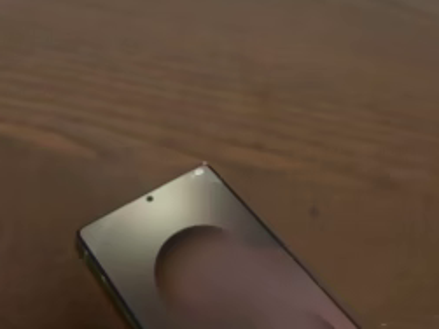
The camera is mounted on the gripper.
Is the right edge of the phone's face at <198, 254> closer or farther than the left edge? Farther.
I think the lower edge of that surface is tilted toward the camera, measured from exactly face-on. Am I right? Yes.
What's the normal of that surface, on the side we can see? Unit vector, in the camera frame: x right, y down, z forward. x=0.16, y=-0.64, z=-0.76
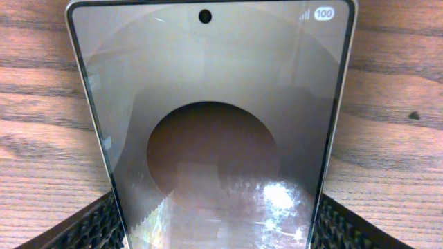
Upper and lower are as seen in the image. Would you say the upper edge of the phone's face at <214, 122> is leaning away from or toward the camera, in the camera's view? Toward.
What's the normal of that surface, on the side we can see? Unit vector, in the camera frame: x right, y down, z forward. x=-0.02, y=0.38, z=-0.92
